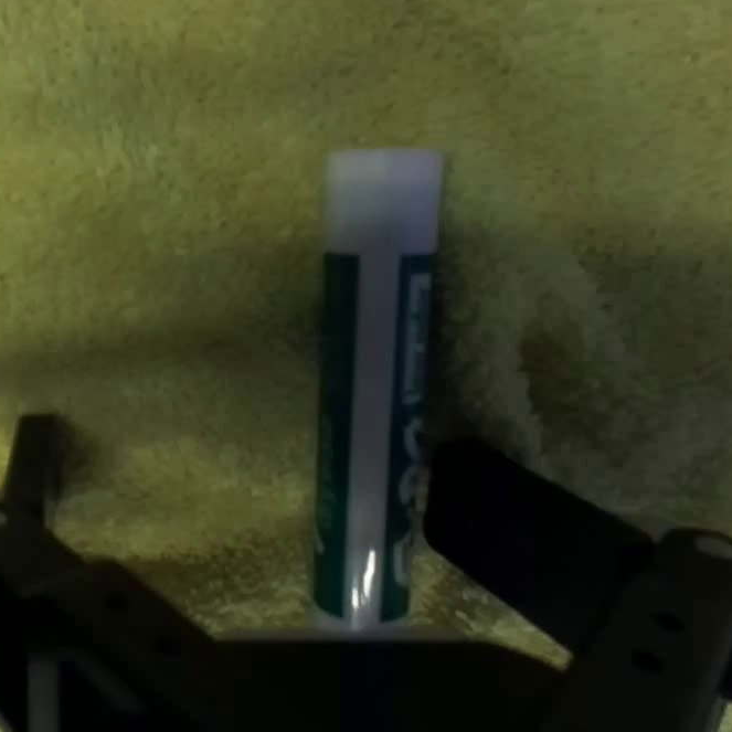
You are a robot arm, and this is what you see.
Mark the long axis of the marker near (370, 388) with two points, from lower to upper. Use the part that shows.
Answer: (359, 633) and (381, 149)
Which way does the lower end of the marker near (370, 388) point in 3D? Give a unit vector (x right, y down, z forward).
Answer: x=-0.05, y=0.99, z=0.16
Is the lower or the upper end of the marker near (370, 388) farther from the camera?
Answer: lower
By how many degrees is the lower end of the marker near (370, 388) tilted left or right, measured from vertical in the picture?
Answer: 3 deg left
